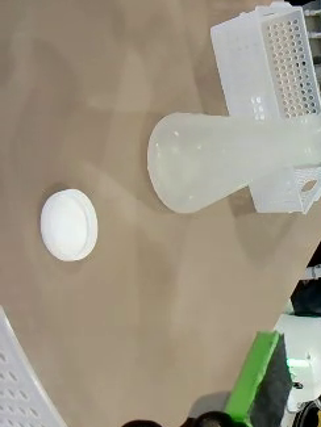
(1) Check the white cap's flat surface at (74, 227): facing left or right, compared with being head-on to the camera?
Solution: Right.
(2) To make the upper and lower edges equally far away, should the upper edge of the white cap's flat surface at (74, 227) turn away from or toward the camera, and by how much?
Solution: Turn it 7 degrees toward the camera.
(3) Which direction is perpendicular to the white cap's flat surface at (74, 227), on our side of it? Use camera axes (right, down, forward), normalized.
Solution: [0.81, -0.10, -0.58]
